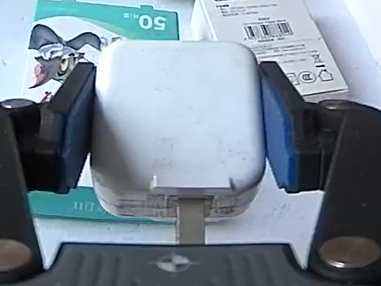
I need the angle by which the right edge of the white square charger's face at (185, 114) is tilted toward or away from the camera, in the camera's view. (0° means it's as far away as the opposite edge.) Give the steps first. Normal (right, down, forward): [-0.01, -0.39, -0.92]
Result: toward the camera by 1 degree
